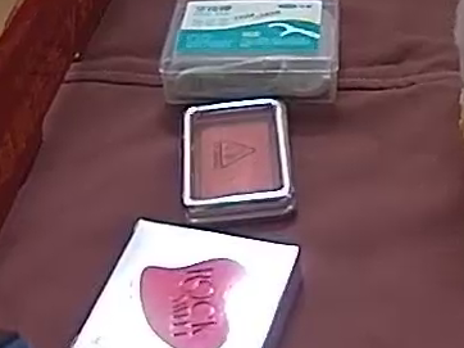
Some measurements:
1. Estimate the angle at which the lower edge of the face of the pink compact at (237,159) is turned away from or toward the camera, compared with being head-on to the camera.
toward by 45°
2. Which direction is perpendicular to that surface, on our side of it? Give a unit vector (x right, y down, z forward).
[-0.11, -0.70, -0.71]
